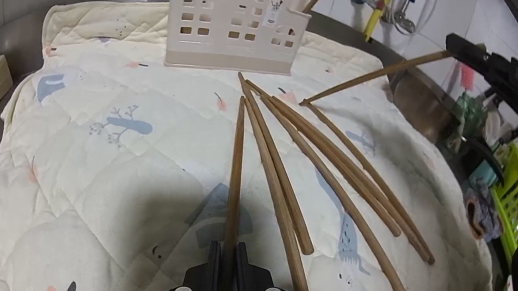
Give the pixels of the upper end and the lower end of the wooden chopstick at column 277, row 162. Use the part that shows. column 238, row 72 and column 309, row 254
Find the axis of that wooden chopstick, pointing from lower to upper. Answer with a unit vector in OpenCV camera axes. [-0.24, -0.68, 0.69]
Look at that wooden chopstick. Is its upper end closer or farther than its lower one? farther
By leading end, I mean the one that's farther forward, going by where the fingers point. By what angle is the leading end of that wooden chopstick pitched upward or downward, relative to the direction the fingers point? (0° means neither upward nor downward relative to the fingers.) up by 40°
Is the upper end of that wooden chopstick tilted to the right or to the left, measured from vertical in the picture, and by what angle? left by 21°
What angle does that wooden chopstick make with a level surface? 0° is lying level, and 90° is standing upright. 1°
